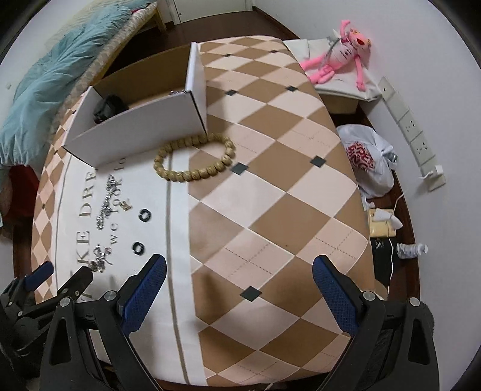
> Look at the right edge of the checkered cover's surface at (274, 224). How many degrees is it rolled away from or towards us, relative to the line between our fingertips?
5 deg towards us
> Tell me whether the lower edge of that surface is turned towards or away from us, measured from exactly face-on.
Towards us
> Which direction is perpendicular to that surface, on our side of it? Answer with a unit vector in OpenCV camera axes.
x=-0.08, y=-0.32, z=-0.94
